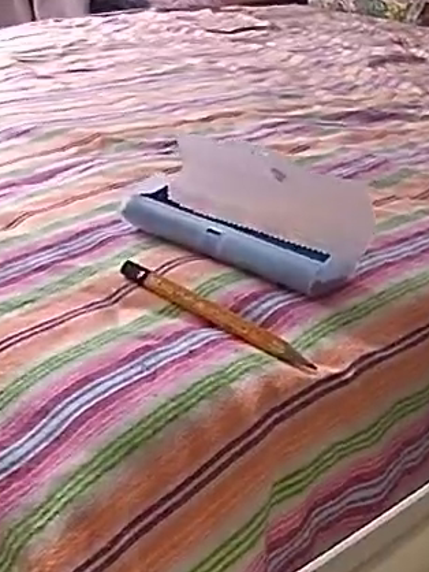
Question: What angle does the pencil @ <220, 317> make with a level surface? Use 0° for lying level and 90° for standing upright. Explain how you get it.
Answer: Ends: right <318, 371>; left <120, 266>
Axis, left to right (right, down, forward): [0.73, 0.36, -0.58]
Up: [0.05, -0.91, -0.41]
Result: 3 degrees

